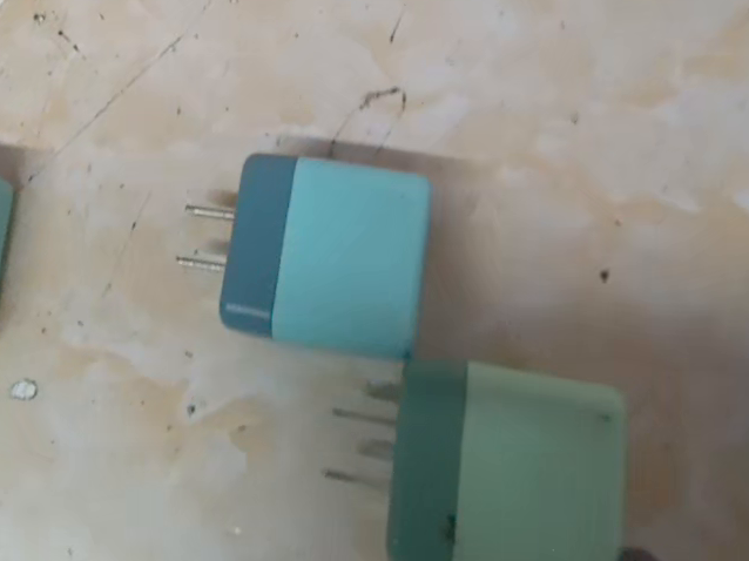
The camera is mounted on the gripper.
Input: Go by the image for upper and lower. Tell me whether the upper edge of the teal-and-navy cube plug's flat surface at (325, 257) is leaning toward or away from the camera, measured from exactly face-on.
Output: Away
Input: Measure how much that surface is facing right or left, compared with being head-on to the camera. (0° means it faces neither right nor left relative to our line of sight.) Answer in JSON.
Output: {"direction": "left", "degrees": 5}
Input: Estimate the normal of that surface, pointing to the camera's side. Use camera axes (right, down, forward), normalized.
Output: (-0.03, -0.13, -0.99)
